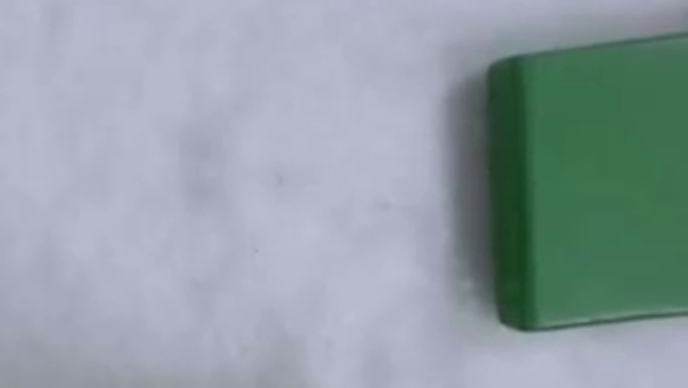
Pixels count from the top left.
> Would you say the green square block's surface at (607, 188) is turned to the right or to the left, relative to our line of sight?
Right.
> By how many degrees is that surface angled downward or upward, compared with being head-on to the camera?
4° down.
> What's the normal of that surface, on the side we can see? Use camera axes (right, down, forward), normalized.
[0.24, 0.05, -0.97]
